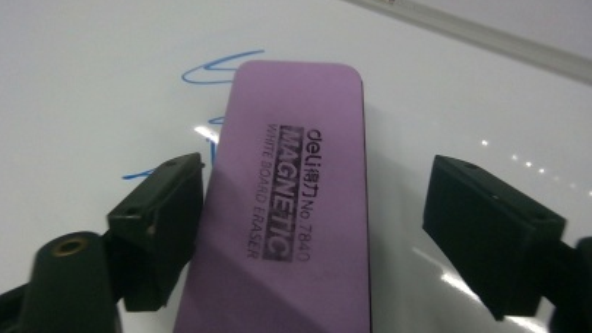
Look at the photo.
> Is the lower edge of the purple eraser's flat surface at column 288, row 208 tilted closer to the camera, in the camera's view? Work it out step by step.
Normal (right, down, forward): [-0.01, -0.46, -0.89]
Result: yes
